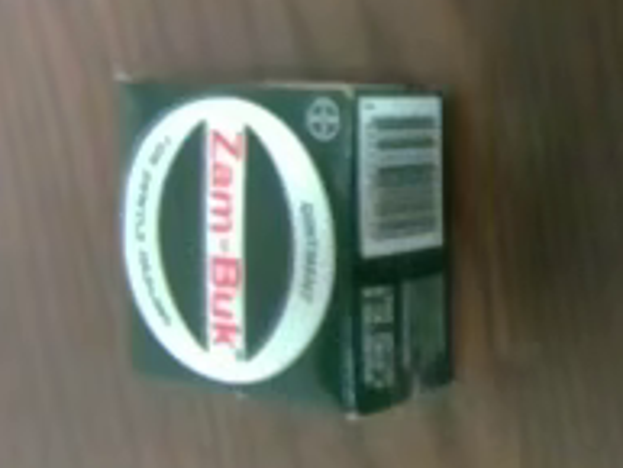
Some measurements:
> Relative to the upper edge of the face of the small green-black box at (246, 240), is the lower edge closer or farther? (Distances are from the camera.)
Farther.
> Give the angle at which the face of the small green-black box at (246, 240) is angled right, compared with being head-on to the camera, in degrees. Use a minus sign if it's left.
-52
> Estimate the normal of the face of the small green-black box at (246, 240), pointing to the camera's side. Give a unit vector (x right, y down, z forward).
x=-0.76, y=0.09, z=-0.65
